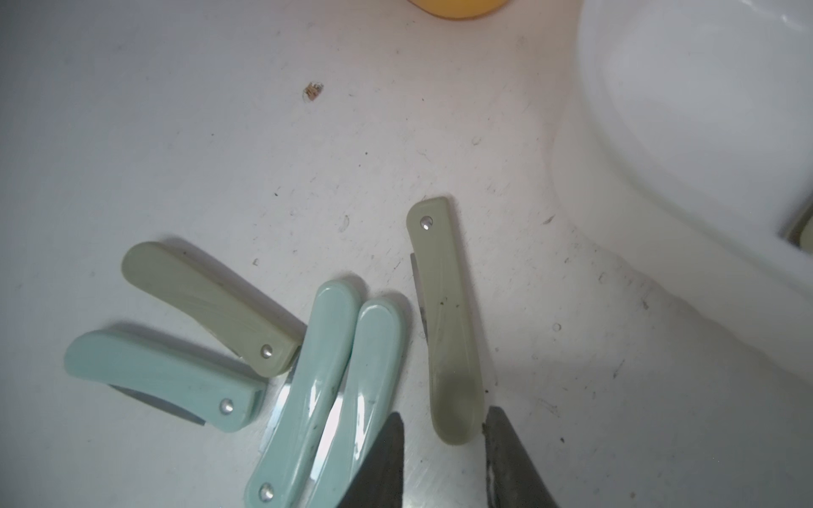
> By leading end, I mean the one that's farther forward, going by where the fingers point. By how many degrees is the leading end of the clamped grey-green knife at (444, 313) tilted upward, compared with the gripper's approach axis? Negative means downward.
49
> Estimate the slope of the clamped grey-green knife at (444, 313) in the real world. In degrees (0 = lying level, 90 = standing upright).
3°
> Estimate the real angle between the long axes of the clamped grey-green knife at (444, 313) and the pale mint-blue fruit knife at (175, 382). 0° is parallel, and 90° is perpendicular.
65°
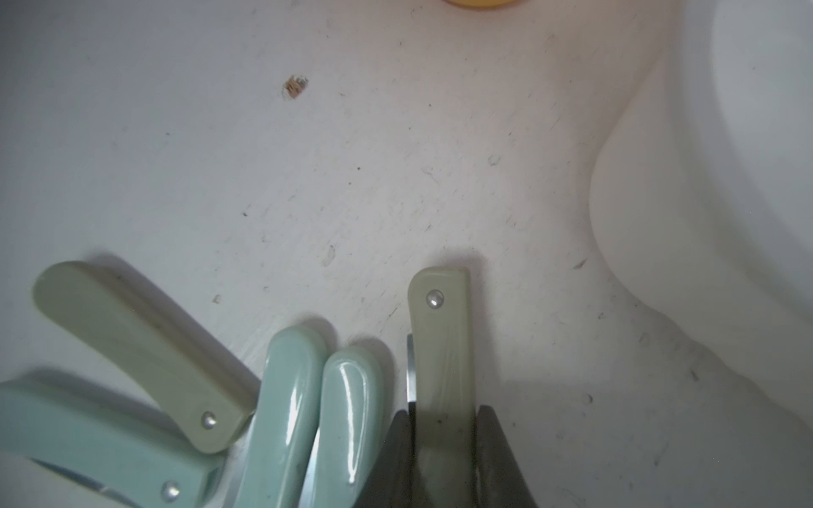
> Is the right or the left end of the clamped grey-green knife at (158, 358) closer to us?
the right end
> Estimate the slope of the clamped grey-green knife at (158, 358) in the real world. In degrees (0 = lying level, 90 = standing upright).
2°
